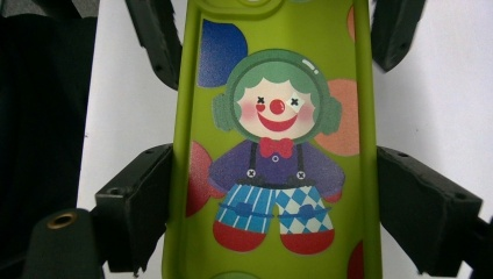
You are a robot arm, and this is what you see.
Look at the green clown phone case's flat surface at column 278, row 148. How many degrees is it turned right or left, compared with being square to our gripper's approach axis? 2 deg left
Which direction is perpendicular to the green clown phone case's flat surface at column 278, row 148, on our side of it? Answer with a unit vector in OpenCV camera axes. (-0.02, -0.16, -0.99)
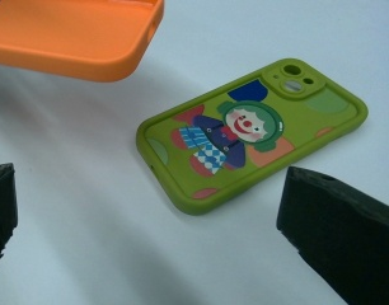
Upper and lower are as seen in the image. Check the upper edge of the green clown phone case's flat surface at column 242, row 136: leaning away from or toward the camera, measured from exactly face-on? Away
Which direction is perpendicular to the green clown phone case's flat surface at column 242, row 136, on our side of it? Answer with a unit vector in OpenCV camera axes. (0.11, -0.55, -0.82)
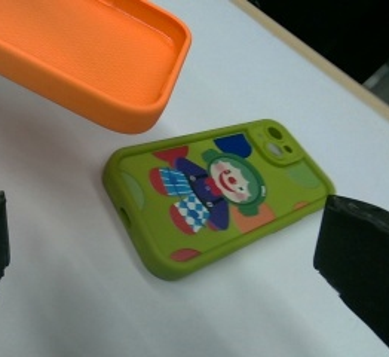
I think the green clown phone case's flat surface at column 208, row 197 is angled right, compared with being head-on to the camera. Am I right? Yes
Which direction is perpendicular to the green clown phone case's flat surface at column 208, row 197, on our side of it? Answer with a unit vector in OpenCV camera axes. (0.44, -0.55, -0.71)
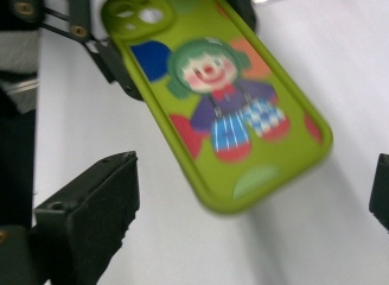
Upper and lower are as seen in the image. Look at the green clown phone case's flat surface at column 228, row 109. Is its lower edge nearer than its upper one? Yes
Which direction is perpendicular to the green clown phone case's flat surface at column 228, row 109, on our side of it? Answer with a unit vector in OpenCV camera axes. (-0.08, -0.39, -0.92)
